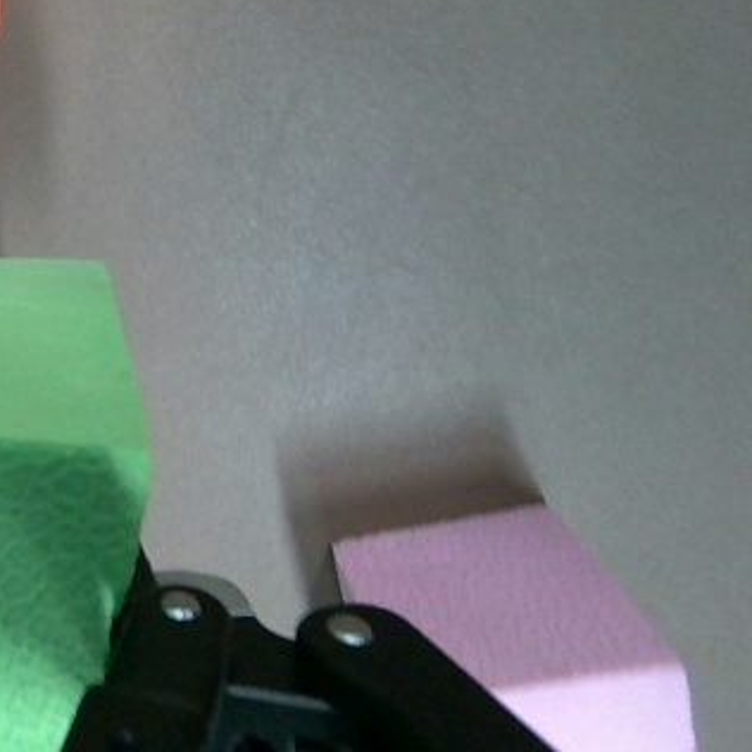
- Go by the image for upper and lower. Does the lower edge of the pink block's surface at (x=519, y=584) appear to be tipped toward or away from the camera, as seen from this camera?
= toward the camera
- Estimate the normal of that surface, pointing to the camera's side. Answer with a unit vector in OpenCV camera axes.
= (-0.10, -0.89, -0.45)
